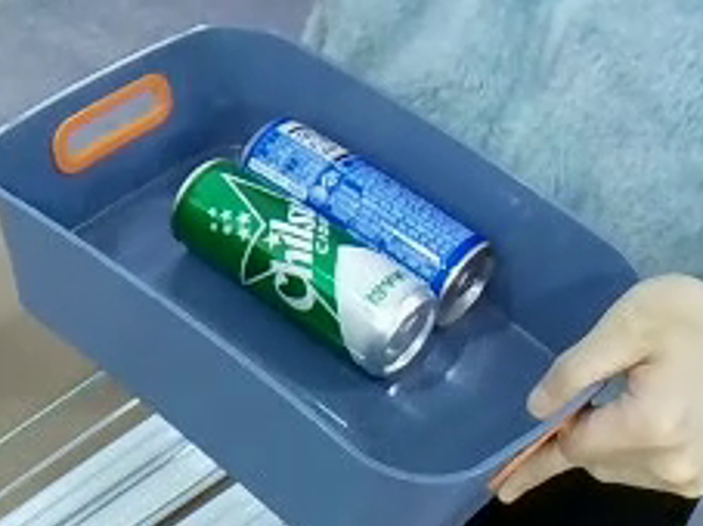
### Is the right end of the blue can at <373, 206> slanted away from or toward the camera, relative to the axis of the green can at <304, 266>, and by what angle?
0 deg.

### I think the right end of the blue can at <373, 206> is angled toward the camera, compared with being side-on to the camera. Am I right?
Yes.

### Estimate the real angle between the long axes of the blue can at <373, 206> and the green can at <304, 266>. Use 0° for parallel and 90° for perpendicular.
0 deg.

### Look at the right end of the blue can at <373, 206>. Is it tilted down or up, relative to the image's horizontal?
Down.

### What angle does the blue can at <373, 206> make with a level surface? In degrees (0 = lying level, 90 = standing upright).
1 deg.

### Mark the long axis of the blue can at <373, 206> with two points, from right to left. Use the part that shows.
<487, 285> and <256, 132>

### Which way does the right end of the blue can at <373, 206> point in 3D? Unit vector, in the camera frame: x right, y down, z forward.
(0.76, 0.53, -0.37)

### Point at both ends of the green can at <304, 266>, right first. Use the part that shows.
<421, 351> and <182, 186>

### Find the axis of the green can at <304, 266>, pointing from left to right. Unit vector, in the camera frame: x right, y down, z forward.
(0.76, 0.53, -0.38)

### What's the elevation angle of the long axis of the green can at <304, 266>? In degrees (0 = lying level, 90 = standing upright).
1 deg.

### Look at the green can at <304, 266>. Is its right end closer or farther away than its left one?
Closer.

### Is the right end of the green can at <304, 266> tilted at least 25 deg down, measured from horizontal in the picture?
Yes.

